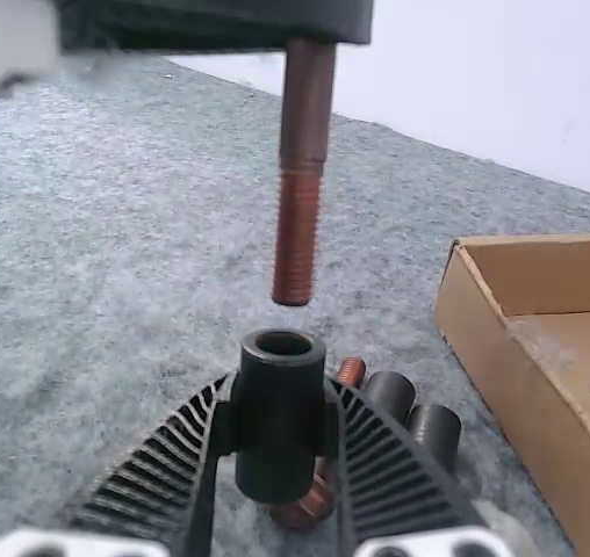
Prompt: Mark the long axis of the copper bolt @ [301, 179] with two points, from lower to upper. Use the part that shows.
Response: [292, 306] and [311, 40]

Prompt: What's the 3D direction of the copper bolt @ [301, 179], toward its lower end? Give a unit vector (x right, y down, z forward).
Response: [-0.07, 0.97, 0.23]

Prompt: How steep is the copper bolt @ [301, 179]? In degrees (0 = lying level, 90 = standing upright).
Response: 71 degrees

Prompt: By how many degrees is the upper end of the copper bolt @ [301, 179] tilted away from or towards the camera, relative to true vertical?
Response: away by 19 degrees

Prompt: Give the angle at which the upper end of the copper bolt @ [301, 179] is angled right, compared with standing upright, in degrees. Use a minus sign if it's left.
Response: -1

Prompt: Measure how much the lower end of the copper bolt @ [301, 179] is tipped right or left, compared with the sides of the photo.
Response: left by 4 degrees

